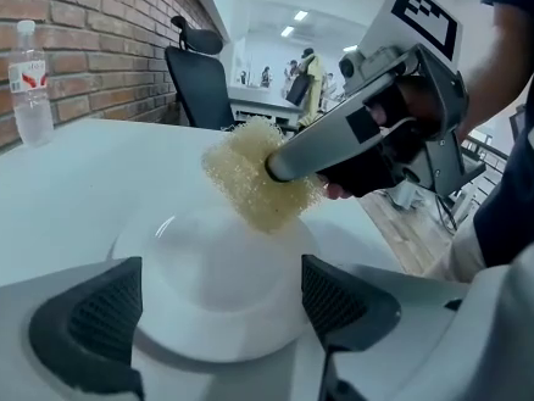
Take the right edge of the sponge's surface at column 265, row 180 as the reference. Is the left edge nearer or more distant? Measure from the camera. nearer
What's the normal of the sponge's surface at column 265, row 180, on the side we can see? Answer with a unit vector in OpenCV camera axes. [0.30, 0.13, -0.95]
